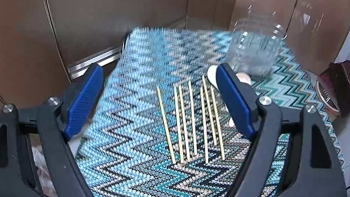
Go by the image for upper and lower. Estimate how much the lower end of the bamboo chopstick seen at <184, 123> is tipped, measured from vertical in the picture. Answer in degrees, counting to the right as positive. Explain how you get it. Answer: Ends: lower <188, 161>; upper <179, 85>
Result: 7
